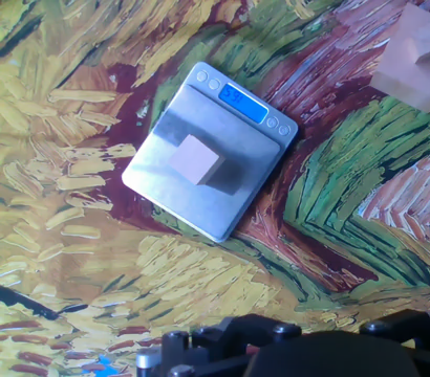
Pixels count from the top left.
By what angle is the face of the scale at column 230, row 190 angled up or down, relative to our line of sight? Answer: 0 degrees
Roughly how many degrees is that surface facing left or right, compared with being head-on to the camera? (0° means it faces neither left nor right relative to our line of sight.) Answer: 11 degrees left
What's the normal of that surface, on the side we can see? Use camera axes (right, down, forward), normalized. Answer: x=-0.23, y=0.00, z=-0.97
